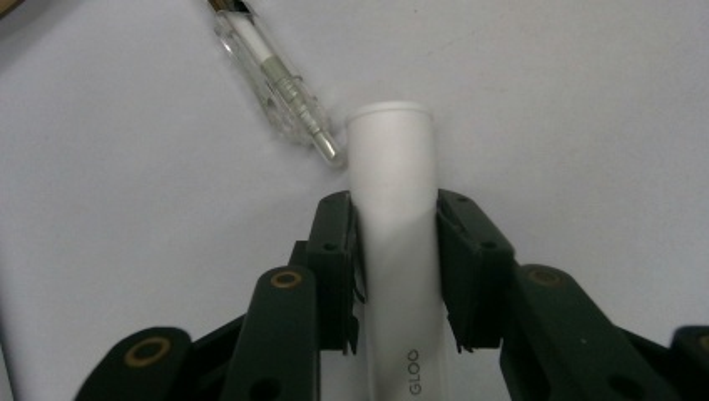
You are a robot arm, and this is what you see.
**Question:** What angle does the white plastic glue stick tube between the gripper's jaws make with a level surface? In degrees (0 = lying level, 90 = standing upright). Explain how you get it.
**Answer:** Ends: upper (386, 102); lower (407, 400)
Axis, lower to upper (right, down, forward): [-0.06, -0.99, 0.08]
Up: [-0.02, -0.13, -0.99]
Result: 3 degrees

